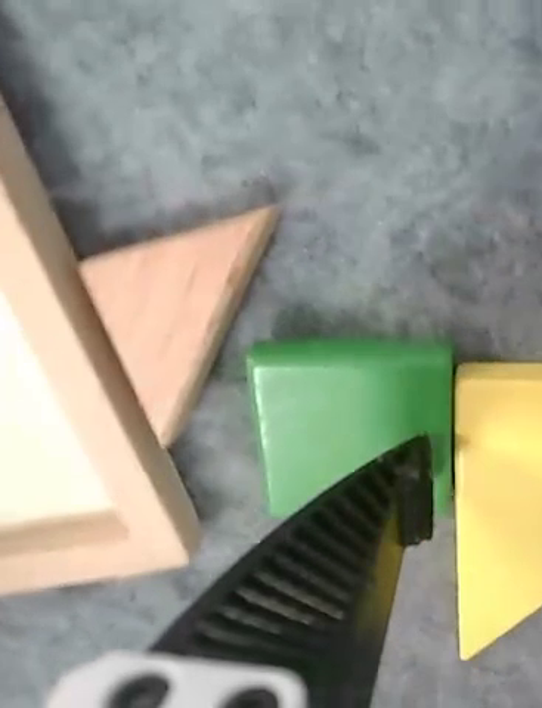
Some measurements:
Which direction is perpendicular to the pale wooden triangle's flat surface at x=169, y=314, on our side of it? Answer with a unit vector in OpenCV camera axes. x=-0.32, y=0.38, z=-0.87
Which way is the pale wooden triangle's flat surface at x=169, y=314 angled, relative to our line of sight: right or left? left
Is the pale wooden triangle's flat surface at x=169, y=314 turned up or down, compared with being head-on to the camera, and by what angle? 21 degrees down
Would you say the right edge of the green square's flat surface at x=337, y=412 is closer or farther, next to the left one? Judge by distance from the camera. closer
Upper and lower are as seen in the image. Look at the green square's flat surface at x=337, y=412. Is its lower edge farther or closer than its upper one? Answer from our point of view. farther
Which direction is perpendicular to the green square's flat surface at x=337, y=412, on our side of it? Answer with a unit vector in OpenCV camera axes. x=-0.27, y=0.43, z=-0.86
